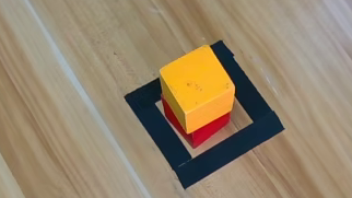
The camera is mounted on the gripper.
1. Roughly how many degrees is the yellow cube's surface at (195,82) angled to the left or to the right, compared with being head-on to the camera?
to the left by 2 degrees
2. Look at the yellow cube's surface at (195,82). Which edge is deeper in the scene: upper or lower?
the upper edge
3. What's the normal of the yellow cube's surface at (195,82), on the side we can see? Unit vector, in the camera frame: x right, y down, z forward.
x=-0.08, y=-0.45, z=-0.89
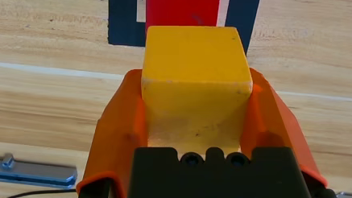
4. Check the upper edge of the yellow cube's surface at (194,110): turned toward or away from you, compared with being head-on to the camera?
toward me
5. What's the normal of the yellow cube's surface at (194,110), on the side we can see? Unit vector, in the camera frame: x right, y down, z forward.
x=-0.04, y=0.69, z=-0.73
